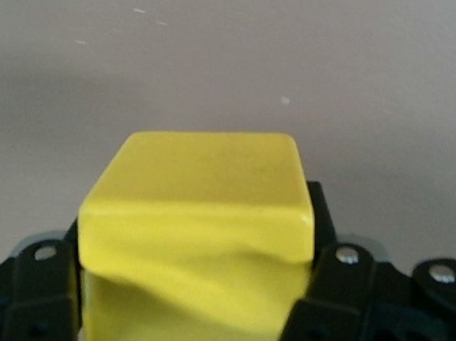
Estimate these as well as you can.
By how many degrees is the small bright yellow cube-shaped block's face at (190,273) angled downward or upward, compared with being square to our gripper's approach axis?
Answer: 0°.
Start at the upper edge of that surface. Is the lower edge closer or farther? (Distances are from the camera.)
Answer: Farther.
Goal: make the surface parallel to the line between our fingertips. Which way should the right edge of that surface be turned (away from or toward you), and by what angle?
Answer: Turn it 1° away from me.
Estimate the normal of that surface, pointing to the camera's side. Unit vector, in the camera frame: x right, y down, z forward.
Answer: [-0.04, 0.39, -0.92]
